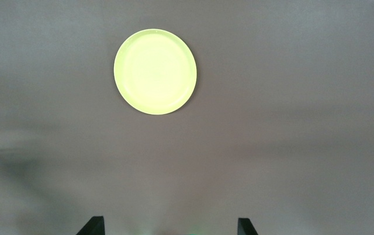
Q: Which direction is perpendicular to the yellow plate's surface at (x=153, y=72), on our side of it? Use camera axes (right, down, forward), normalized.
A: (0.00, 0.25, -0.97)
